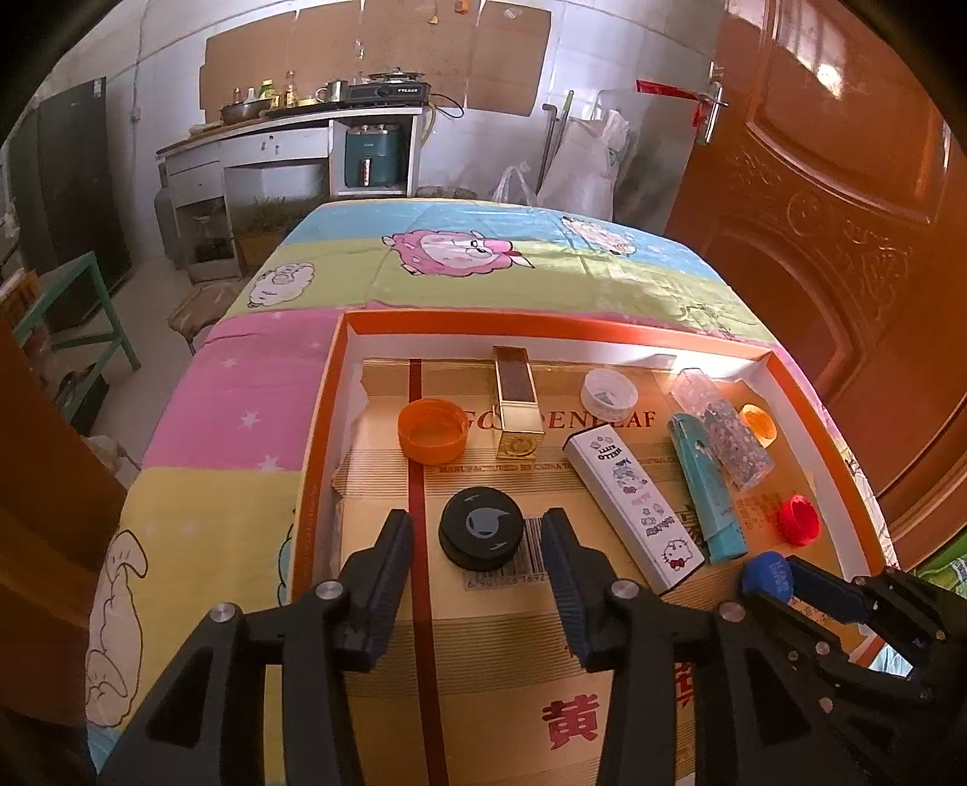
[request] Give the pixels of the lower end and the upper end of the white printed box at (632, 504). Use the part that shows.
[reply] (682, 580) and (579, 428)
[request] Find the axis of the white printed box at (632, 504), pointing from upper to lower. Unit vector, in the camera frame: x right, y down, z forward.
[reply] [0.43, 0.69, -0.59]
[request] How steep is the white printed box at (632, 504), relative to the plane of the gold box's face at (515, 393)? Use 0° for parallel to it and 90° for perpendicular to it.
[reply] 3 degrees
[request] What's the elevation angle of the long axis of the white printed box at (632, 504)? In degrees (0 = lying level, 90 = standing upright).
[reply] 1 degree
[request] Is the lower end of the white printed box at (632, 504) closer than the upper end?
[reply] Yes
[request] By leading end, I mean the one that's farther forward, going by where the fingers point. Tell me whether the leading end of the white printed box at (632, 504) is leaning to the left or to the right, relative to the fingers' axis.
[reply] To the left
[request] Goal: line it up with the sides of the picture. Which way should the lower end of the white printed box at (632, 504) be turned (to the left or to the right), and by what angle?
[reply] Turn it to the left by 34 degrees
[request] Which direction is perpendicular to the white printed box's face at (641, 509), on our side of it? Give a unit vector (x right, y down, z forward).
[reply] [0.14, -0.69, -0.71]
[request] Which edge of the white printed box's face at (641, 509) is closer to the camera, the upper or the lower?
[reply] The lower edge
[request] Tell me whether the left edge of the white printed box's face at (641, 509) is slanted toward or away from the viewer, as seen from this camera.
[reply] Toward the viewer
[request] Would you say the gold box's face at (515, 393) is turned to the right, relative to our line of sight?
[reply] Yes
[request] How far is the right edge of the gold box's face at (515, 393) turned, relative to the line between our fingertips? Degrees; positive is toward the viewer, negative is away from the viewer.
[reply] -6
